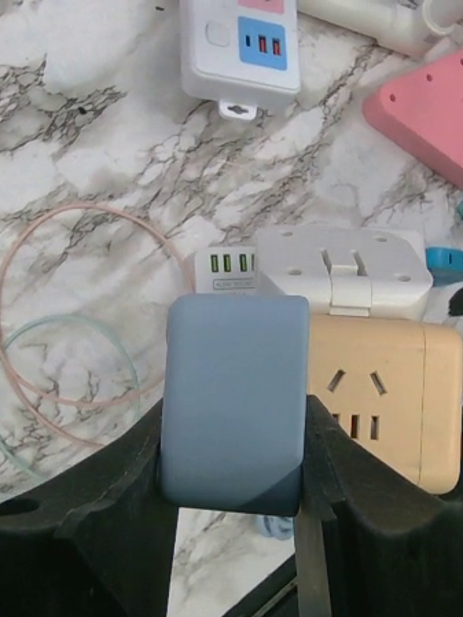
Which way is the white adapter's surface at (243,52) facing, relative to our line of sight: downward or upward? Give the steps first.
Normal (right, down, forward): x=0.31, y=-0.15, z=-0.94
Result: up
